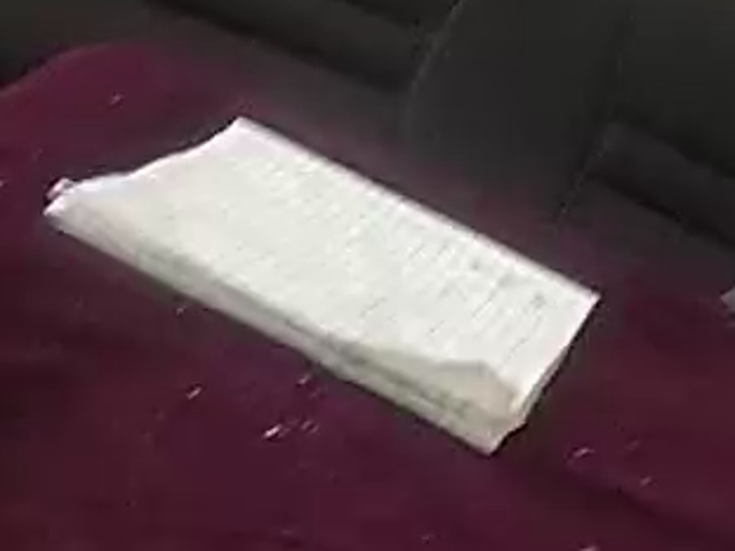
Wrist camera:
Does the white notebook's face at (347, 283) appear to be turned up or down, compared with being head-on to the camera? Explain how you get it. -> Normal (right, down, forward): x=0.38, y=-0.85, z=-0.38
Result: up
